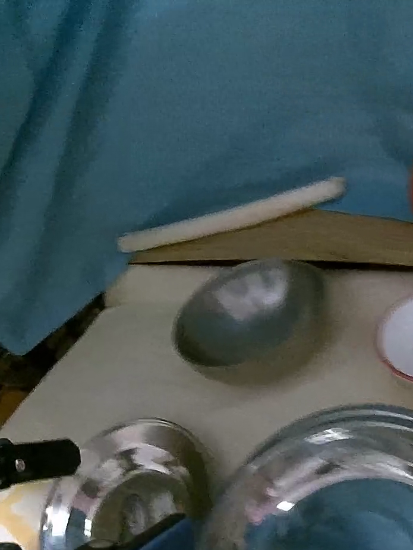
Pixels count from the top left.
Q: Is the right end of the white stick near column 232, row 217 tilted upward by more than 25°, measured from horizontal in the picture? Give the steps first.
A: Ends: right column 347, row 191; left column 120, row 253
Result: no
